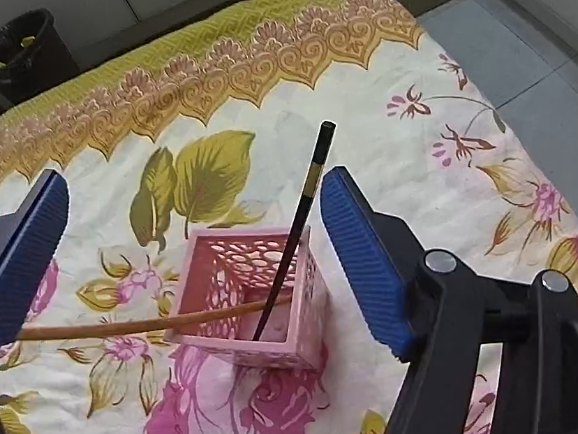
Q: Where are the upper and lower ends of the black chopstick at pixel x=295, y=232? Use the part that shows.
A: x=329, y=121 and x=255, y=340
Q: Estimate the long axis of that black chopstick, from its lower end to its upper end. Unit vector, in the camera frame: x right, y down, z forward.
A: (0.24, -0.81, -0.54)
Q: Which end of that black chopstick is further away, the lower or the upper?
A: the lower end
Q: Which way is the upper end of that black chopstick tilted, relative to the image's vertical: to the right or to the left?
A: to the right
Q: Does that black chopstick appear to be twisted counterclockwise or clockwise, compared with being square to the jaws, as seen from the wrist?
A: clockwise
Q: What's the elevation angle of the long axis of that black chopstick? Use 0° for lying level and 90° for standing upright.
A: 50 degrees
